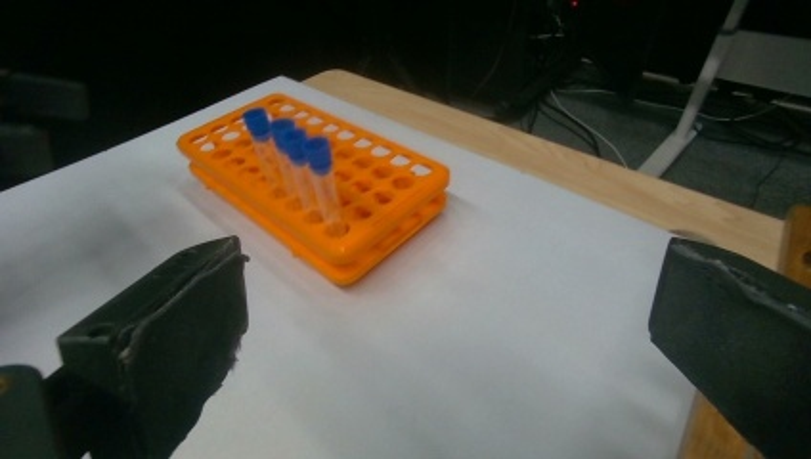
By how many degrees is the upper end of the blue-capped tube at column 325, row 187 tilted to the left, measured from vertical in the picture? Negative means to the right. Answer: 12
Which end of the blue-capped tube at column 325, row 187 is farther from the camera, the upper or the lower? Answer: the lower end
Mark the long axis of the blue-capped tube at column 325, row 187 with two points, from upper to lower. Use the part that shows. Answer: column 314, row 137 and column 335, row 236
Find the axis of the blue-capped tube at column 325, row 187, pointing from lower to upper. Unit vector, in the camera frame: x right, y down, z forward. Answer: x=-0.03, y=-0.71, z=-0.71
